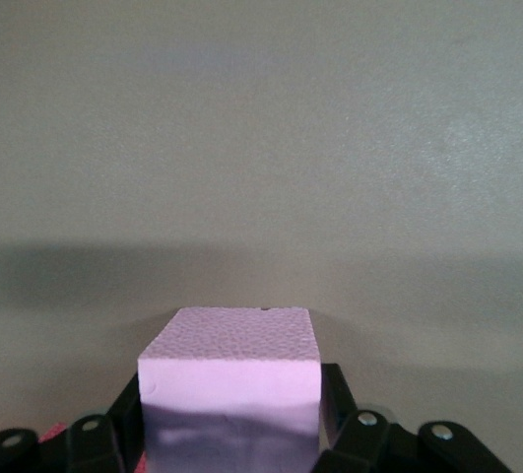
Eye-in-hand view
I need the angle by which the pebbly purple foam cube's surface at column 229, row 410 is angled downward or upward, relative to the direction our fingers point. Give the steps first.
Normal (right, down, forward): (-0.05, 0.12, -0.99)
Fingers: (0.00, -0.11, 0.99)
Result: 0°
